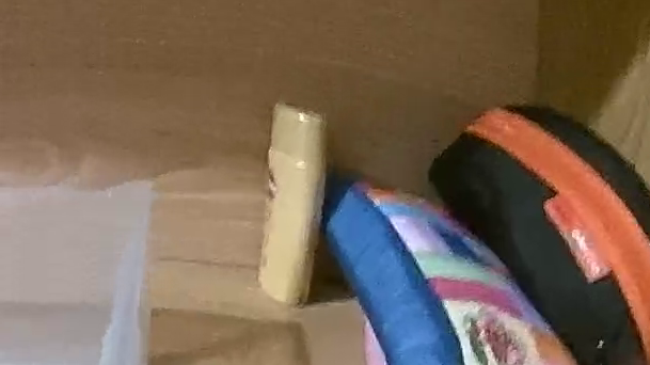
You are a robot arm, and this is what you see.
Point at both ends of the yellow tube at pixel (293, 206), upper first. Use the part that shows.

(301, 106) and (281, 306)

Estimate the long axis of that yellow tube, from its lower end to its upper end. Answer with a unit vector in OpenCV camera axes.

(0.16, -0.95, -0.27)

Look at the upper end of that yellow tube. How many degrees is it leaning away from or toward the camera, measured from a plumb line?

Toward the camera by 2°.

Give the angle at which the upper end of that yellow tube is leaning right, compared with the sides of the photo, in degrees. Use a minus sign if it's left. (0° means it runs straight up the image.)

6

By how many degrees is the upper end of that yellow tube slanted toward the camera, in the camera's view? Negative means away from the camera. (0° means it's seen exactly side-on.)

18

